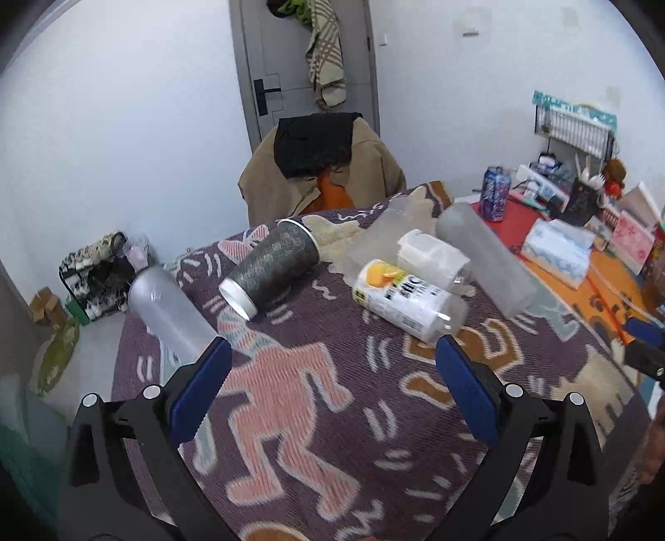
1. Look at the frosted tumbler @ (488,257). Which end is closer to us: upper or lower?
Lower
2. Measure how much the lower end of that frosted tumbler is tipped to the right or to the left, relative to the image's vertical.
38° right
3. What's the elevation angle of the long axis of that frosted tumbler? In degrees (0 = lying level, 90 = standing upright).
10°
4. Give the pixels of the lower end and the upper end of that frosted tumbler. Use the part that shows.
(525,309) and (447,208)
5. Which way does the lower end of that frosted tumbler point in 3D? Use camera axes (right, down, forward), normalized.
(0.30, 0.75, -0.59)
